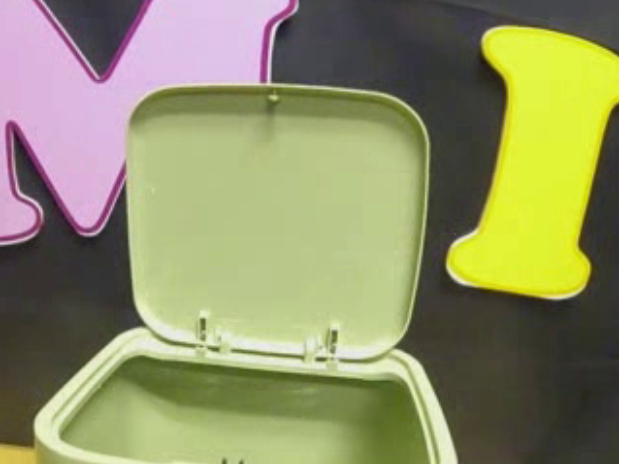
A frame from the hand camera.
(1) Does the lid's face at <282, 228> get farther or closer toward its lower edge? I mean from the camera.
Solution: farther
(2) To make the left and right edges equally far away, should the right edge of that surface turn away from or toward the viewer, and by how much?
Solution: turn it away from the viewer by 6°
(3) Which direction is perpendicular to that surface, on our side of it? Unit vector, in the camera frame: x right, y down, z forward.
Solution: (-0.06, 0.17, -0.98)
